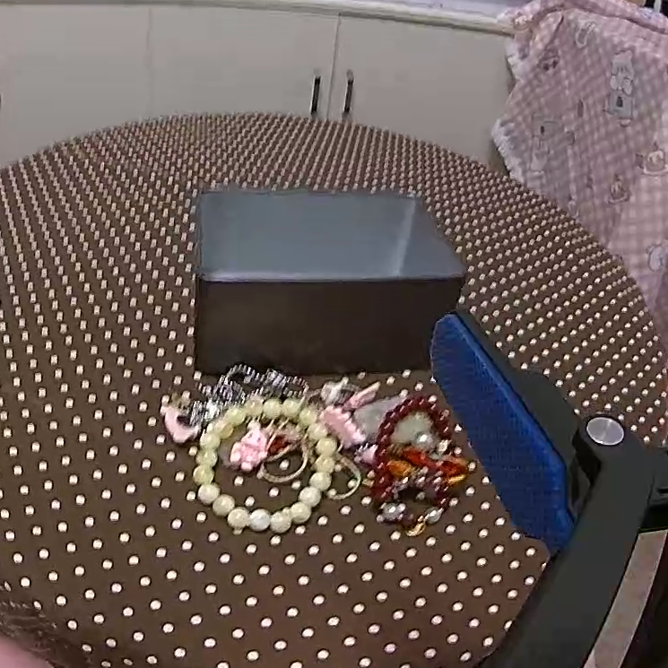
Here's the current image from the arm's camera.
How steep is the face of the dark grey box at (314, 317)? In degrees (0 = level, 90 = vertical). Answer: 88 degrees
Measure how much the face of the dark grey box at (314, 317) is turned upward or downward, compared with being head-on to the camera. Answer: down by 41 degrees
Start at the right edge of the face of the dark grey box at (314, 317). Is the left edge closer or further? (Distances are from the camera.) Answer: closer
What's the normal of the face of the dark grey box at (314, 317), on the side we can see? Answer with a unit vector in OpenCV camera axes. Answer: (0.20, 0.67, -0.71)
